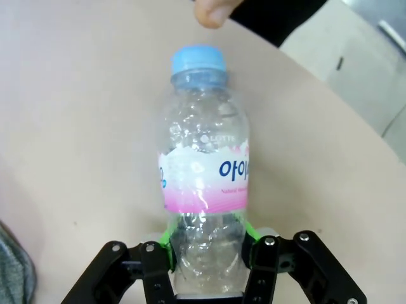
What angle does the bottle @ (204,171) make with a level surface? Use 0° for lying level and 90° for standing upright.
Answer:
4°
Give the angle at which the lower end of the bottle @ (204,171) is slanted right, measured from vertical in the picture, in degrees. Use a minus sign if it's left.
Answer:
2
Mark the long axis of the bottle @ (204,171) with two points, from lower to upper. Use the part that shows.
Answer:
(208,297) and (200,45)
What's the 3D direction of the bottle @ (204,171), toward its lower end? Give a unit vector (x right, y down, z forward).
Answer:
(0.03, 1.00, -0.09)
